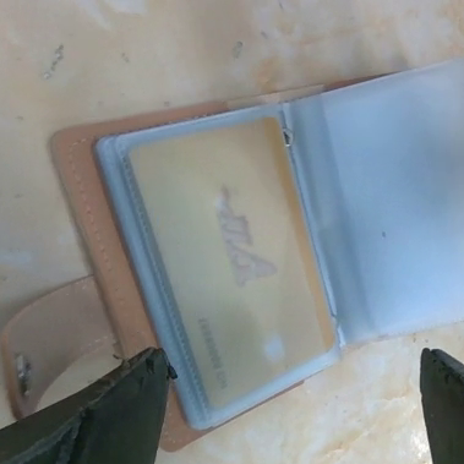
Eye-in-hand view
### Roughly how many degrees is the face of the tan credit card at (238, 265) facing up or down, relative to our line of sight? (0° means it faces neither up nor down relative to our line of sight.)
4 degrees up

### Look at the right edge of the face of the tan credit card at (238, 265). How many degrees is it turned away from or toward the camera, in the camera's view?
29 degrees away

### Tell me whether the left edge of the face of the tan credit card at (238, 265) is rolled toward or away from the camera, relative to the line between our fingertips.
toward

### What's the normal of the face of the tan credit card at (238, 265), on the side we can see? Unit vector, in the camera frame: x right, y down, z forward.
x=0.47, y=-0.11, z=-0.88

